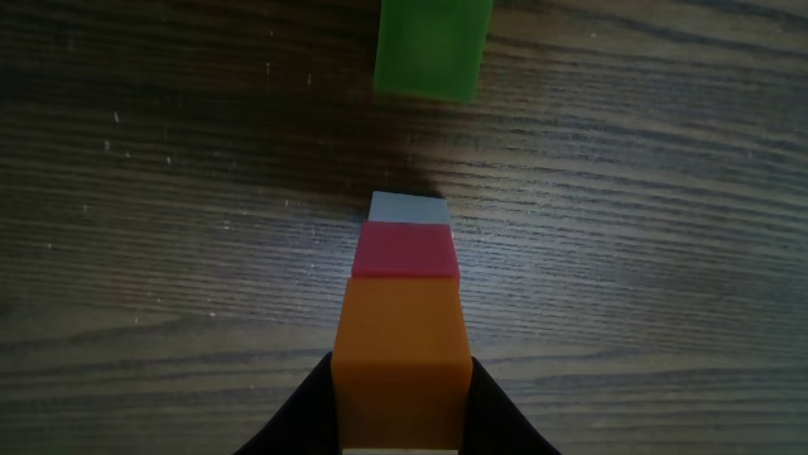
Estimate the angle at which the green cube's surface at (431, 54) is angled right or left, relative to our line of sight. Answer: right by 5 deg
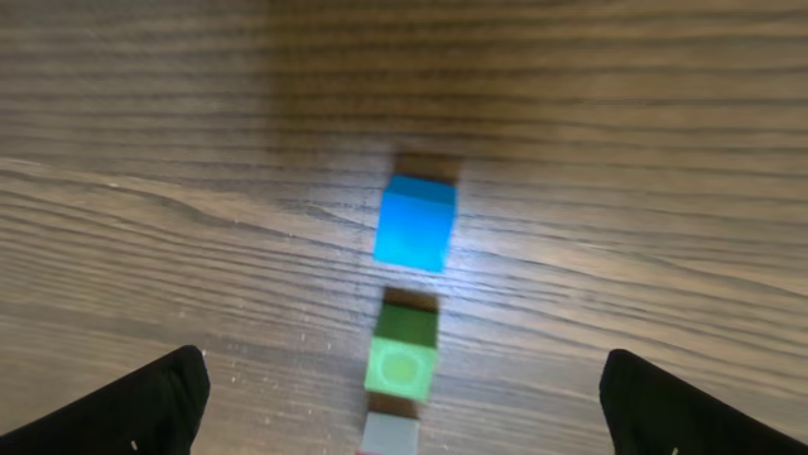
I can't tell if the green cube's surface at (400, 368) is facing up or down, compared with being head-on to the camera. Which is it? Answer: down
